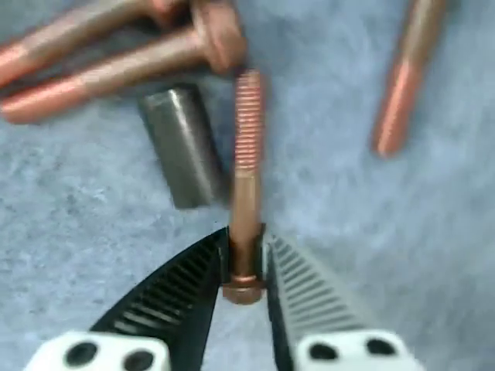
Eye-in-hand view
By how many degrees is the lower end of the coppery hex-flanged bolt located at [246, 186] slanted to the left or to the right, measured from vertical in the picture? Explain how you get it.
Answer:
Ends: lower [243, 304]; upper [249, 69]
Result: 2 degrees to the left.
